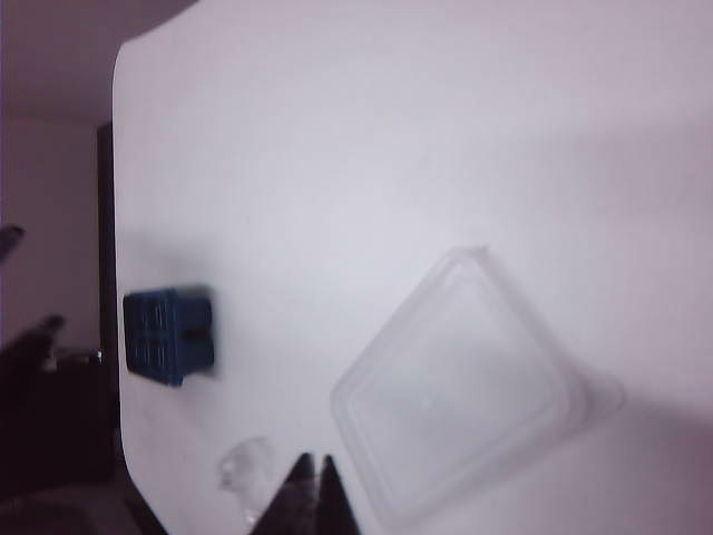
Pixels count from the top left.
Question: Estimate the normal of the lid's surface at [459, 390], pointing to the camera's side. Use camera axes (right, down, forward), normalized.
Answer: (-0.79, 0.03, -0.61)

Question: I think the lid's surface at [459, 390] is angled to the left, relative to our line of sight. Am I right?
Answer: Yes.

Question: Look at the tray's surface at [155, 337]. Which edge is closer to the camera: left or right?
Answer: Right.

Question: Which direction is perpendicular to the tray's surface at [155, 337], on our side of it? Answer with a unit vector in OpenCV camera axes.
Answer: (-0.75, 0.05, -0.66)

